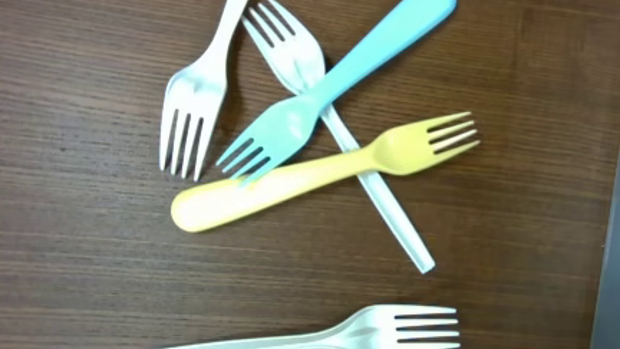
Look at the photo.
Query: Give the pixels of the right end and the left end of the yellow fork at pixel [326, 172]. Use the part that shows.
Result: [474, 127] and [173, 218]
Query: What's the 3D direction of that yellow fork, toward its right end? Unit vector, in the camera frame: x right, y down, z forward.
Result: x=0.96, y=-0.29, z=0.02
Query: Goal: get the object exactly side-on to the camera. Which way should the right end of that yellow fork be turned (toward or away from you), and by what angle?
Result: turn it toward me by 3 deg
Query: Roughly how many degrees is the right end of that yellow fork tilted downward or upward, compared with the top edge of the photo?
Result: up by 17 deg
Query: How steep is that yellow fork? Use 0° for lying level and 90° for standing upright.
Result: 0 deg
